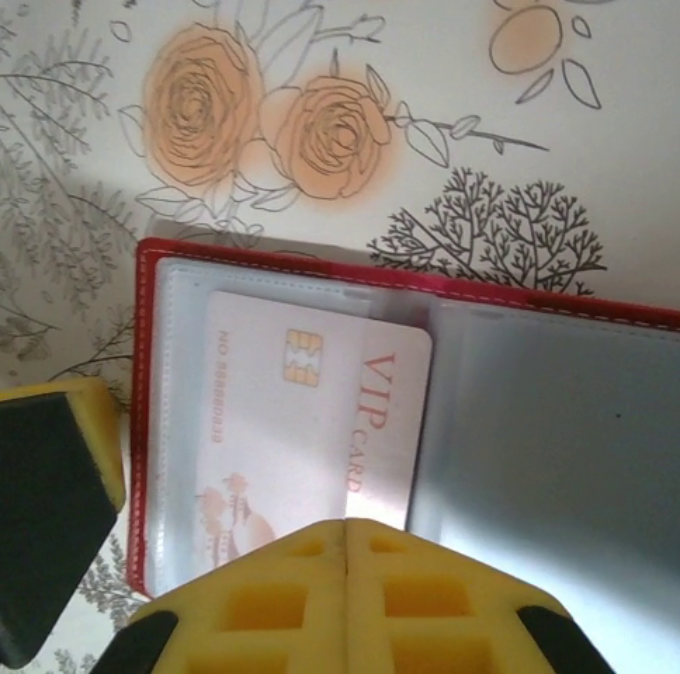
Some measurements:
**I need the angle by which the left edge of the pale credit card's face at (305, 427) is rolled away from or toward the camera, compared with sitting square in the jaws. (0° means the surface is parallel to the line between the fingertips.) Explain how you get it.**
Normal (right, down, forward): [-0.49, 0.10, -0.87]
Line between the fingertips: [1.00, -0.02, 0.00]
Result: 30 deg away

